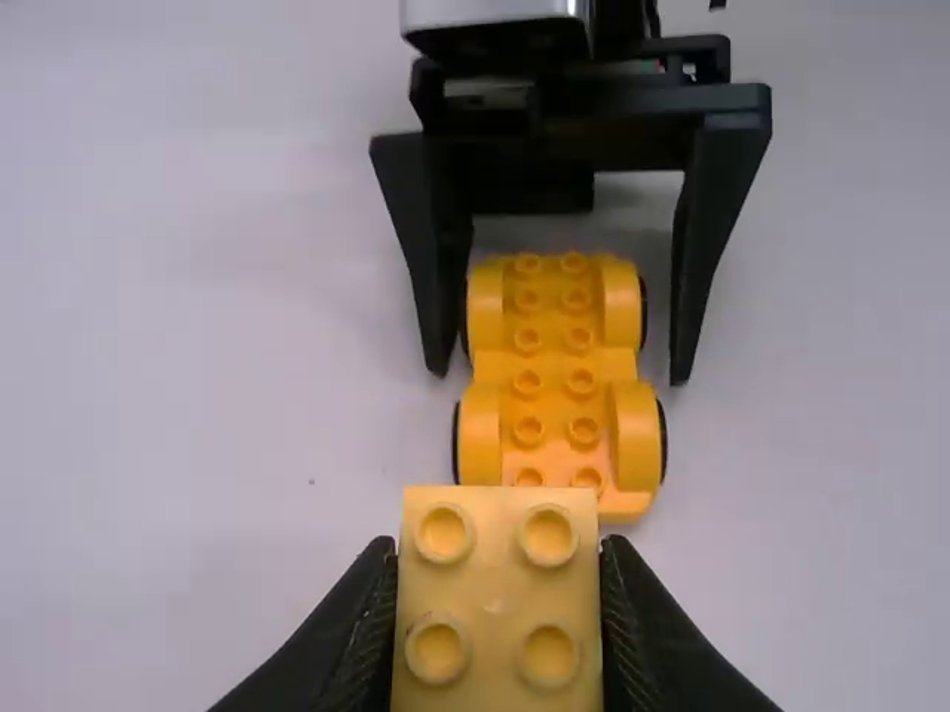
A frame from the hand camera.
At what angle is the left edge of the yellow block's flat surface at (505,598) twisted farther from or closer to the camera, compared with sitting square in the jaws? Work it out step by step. Normal (right, down, forward): (-0.10, -0.37, -0.93)
Line between the fingertips: (1.00, -0.01, -0.02)
Result: 4° farther from the camera
